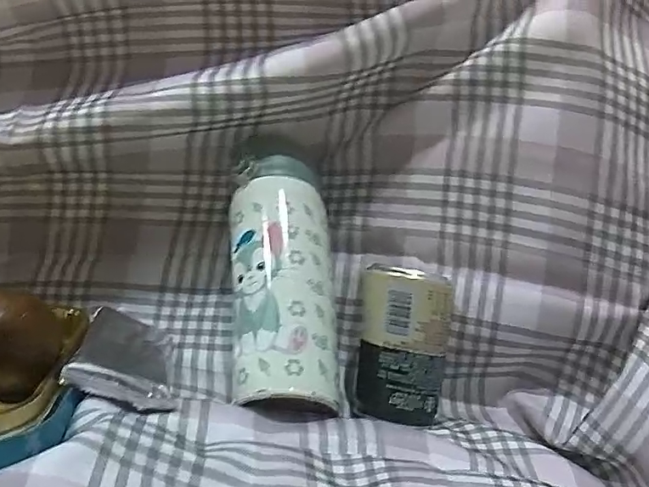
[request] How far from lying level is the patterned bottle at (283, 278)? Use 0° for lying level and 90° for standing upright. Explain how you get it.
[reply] Ends: upper (276, 144); lower (282, 414)
Axis, lower to upper (right, down, forward): [-0.02, -0.84, 0.54]
Up: [0.11, -0.98, -0.15]
Result: 48°
